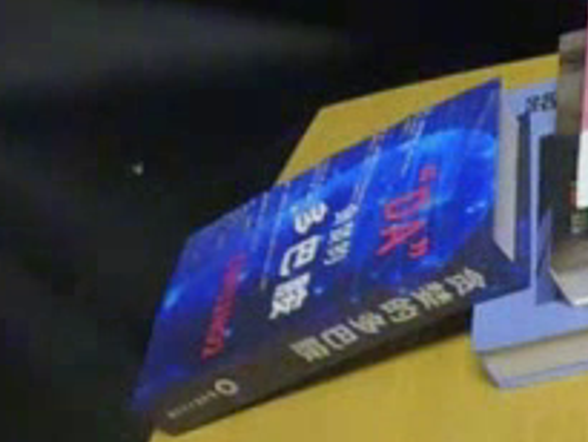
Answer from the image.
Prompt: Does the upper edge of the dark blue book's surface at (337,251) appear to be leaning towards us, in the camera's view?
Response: no

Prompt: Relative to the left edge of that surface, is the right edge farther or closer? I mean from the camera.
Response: closer

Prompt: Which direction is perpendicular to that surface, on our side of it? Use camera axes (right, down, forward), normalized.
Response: [-0.64, -0.61, -0.46]

